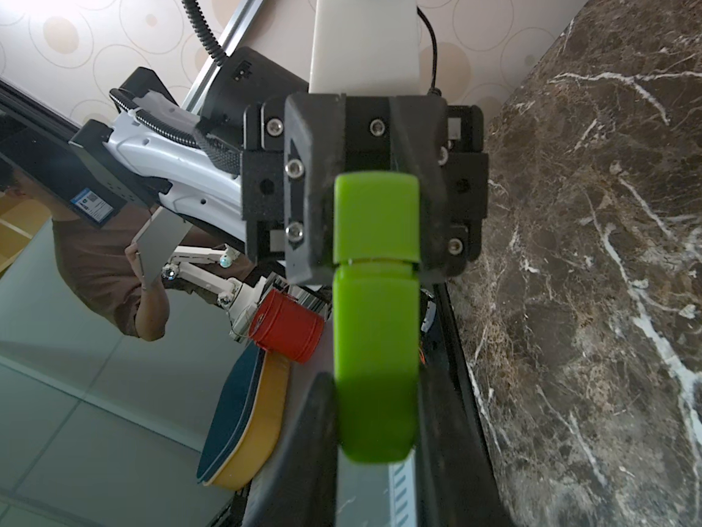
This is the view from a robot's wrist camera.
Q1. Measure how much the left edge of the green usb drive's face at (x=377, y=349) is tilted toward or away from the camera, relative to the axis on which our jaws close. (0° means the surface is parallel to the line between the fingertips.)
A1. Toward the camera by 3°.

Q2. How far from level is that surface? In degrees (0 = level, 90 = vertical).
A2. 80°.

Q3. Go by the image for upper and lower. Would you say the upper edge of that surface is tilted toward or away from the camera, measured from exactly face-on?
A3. Toward the camera.

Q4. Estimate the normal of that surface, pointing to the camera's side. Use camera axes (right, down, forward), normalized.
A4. [-0.02, 0.28, -0.96]

